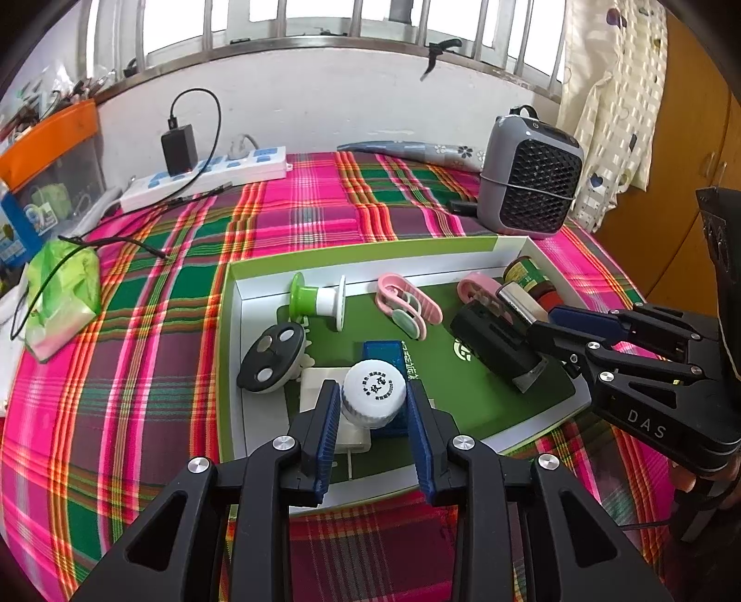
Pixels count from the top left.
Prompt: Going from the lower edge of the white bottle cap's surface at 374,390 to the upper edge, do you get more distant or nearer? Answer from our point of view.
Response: more distant

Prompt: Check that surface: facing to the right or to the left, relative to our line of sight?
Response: right

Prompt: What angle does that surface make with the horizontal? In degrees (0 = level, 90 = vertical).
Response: 4°

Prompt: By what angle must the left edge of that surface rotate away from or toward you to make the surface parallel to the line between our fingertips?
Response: turn it 8° away from me

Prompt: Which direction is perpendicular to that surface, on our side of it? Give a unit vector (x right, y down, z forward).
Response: (0.15, -0.64, -0.75)

